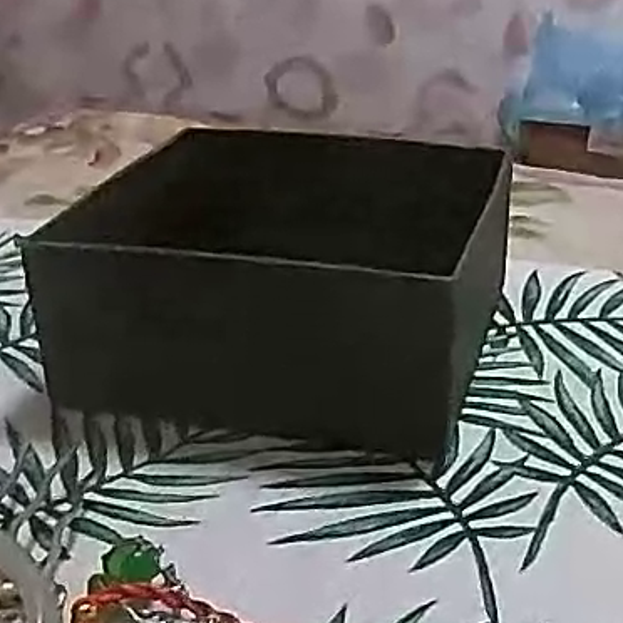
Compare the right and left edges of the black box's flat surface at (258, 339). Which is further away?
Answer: Left.
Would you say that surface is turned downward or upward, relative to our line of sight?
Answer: Down.
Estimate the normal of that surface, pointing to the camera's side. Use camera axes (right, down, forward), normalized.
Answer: (-0.29, 0.44, -0.85)
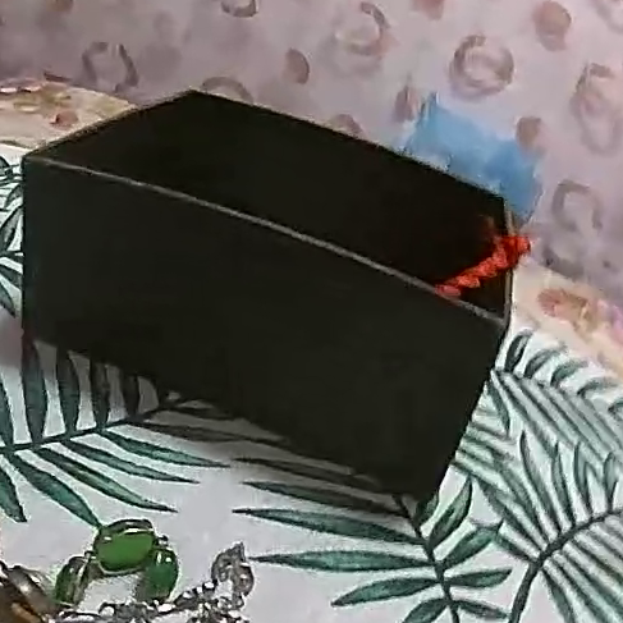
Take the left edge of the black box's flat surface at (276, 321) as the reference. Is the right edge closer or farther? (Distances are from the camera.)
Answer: Closer.
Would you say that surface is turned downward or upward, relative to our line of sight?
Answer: Down.
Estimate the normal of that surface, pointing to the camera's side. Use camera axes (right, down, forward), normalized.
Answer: (-0.26, 0.40, -0.88)
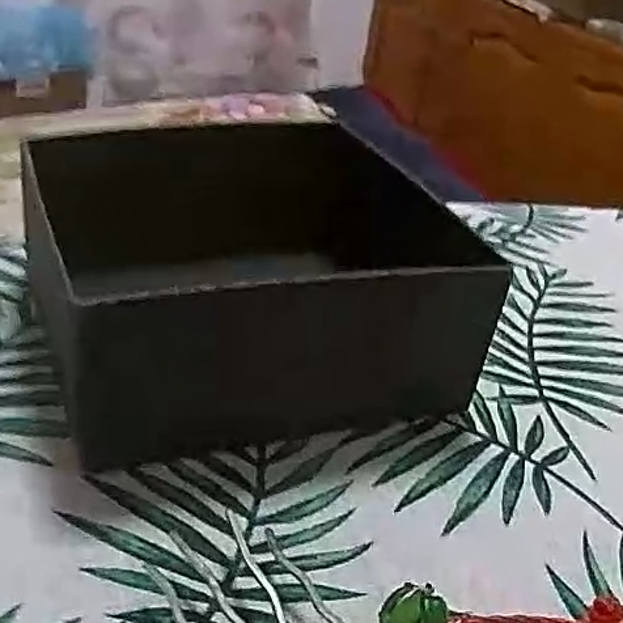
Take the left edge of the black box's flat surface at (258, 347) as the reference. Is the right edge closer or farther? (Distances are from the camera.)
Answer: Farther.
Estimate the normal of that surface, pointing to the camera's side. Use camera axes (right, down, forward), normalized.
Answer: (0.37, 0.55, -0.75)
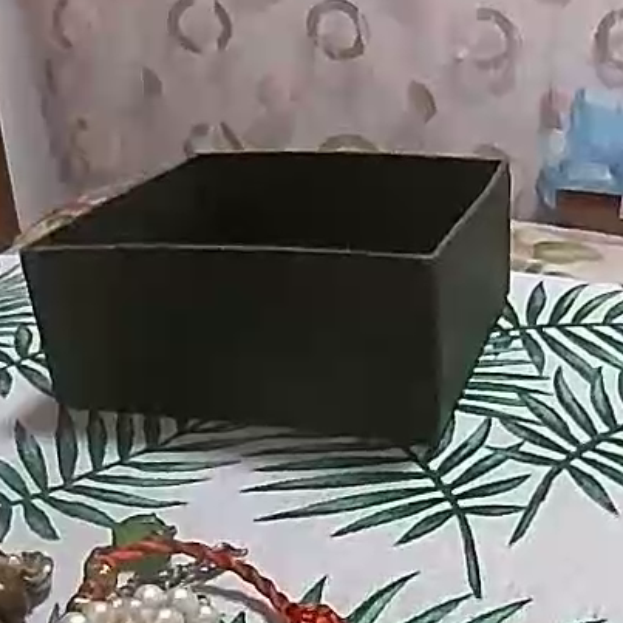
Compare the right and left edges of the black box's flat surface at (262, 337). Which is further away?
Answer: Left.
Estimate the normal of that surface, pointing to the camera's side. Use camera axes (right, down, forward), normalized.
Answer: (-0.33, 0.39, -0.86)
